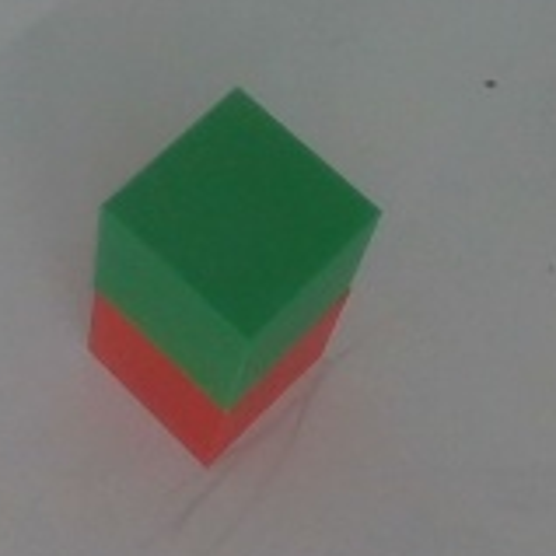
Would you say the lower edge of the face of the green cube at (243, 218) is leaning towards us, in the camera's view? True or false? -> True.
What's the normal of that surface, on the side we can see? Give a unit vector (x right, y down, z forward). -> x=0.13, y=-0.27, z=-0.95
